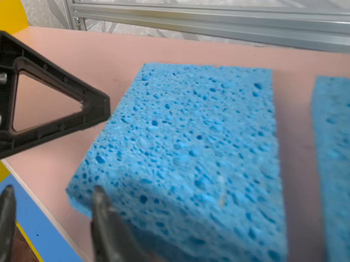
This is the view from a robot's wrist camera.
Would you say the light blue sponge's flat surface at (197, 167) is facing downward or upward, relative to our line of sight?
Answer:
up
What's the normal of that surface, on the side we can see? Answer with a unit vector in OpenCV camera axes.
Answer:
(0.00, -0.73, -0.68)
